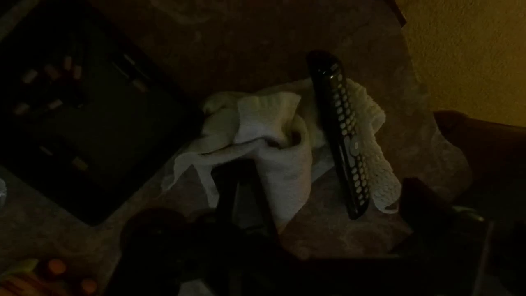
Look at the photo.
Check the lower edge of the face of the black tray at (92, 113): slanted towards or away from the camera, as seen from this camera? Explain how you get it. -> Normal (right, down, forward): (0.17, 0.24, -0.96)
Result: Away from the camera.
